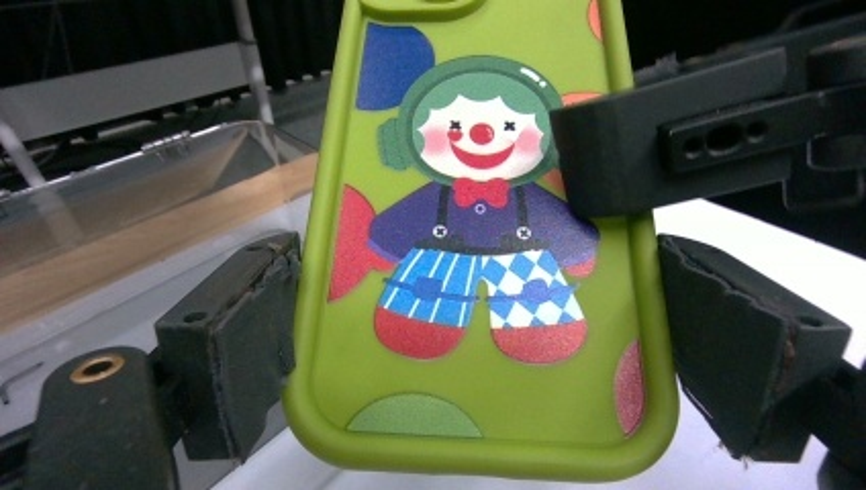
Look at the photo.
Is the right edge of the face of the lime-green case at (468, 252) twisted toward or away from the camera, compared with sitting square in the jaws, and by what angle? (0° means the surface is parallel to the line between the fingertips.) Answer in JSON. {"direction": "toward", "degrees": 3}
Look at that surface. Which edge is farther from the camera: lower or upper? The upper edge.
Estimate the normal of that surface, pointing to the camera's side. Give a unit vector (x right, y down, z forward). [-0.05, -0.35, -0.94]
